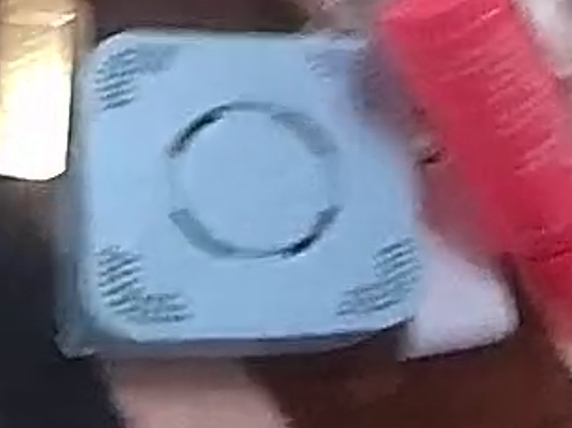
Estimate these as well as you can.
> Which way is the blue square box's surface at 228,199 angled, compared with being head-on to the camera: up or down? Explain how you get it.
Normal (right, down, forward): [0.34, -0.29, -0.89]
Result: up
